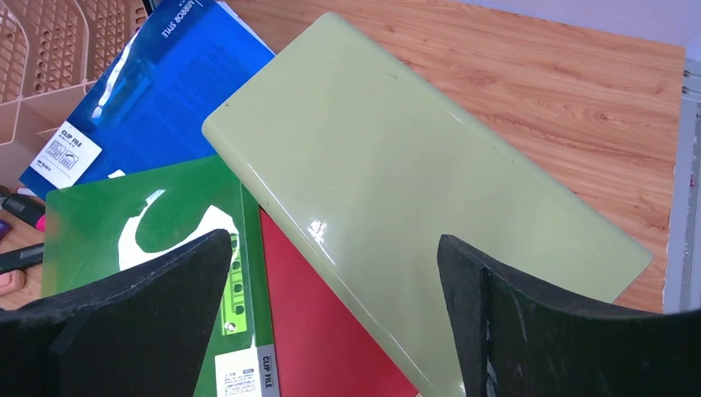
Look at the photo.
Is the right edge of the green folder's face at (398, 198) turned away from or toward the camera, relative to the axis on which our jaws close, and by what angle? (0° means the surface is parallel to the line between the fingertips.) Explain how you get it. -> Normal (right, down, forward): (-0.20, -0.25, -0.95)
Line between the fingertips: (1.00, -0.01, -0.01)
Result: Toward by 11°.
